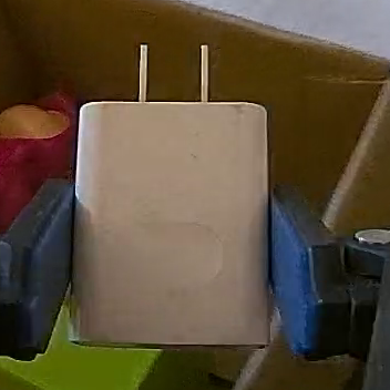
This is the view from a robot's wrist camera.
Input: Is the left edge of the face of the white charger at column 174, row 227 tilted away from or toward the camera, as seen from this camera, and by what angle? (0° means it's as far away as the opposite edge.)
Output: 2° away
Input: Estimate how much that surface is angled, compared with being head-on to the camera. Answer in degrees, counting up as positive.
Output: 10
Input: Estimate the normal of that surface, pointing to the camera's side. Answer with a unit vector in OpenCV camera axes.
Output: x=0.00, y=-0.21, z=-0.98
